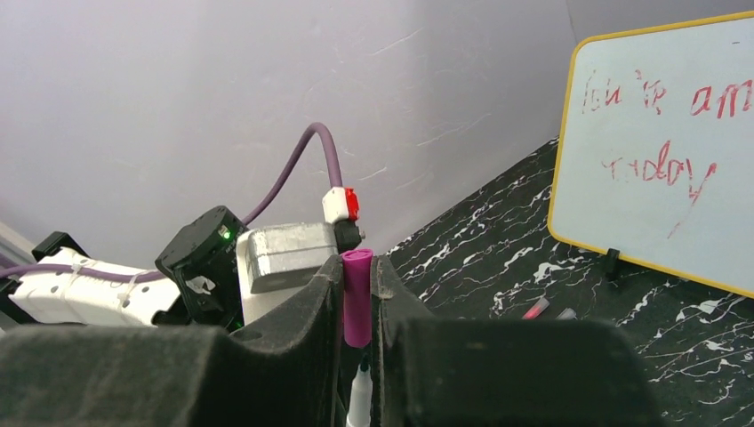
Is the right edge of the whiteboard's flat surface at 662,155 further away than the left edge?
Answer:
no
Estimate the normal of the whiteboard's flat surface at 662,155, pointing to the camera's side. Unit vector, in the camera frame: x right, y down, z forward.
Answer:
(-0.83, 0.10, -0.55)
